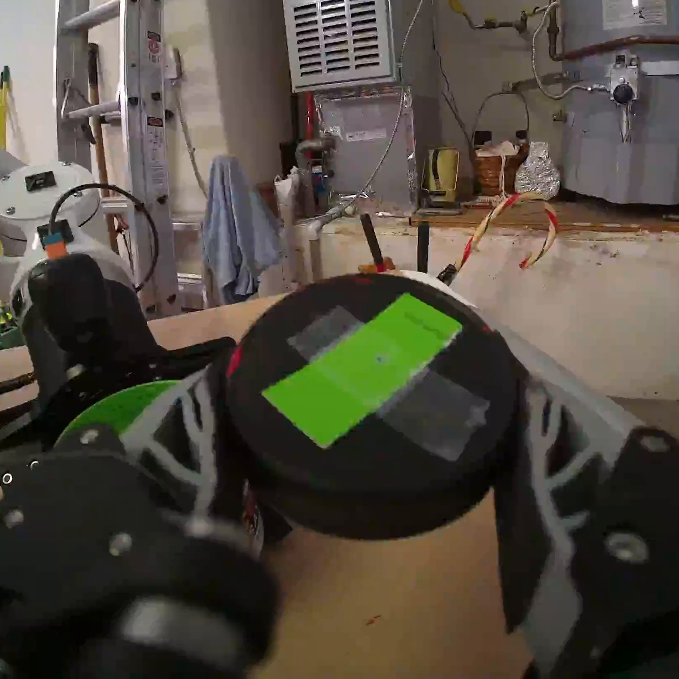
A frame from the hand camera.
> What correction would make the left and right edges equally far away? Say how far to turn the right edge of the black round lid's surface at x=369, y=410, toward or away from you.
Turn it away from me by 1°.
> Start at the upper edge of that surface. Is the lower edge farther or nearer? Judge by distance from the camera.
Nearer.
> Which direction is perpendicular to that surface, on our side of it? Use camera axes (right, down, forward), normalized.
(-0.06, -0.71, -0.71)
